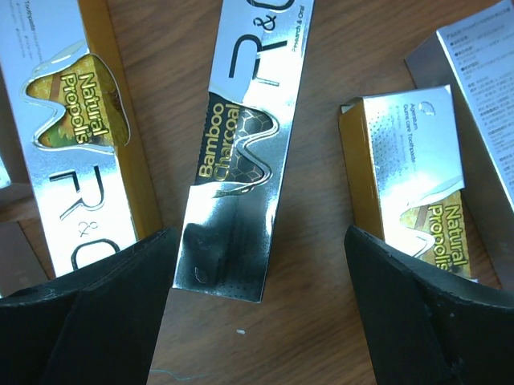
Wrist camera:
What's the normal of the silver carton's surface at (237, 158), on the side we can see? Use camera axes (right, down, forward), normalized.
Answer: [-0.05, -0.02, -1.00]
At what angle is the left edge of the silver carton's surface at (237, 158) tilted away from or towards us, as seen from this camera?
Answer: 6° away
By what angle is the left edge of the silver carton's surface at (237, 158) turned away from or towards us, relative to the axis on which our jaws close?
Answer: 2° away
